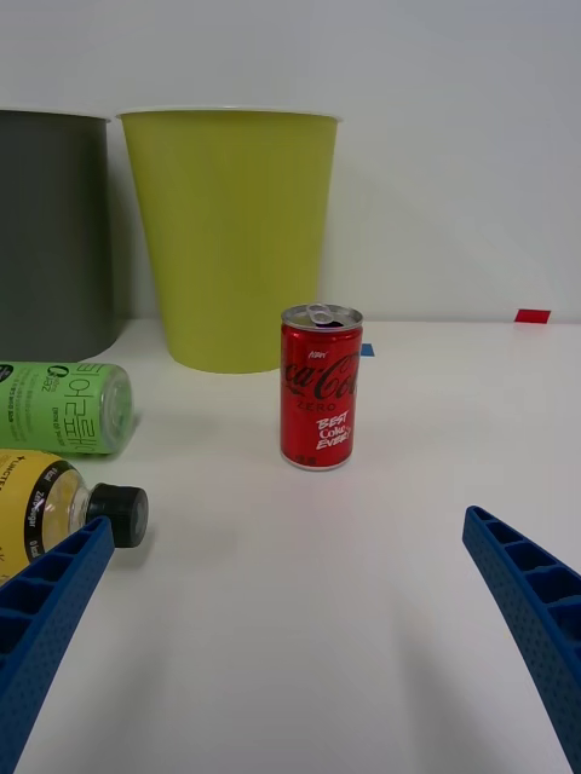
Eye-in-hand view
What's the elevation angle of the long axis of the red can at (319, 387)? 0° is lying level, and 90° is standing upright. 89 degrees.
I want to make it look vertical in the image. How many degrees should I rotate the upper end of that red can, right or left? Turn it 4 degrees left.
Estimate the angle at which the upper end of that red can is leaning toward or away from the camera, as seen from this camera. 27 degrees toward the camera.
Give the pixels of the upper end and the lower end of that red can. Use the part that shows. (324, 304) and (313, 469)
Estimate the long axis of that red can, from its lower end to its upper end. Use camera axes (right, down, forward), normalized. (0.03, -0.89, -0.45)
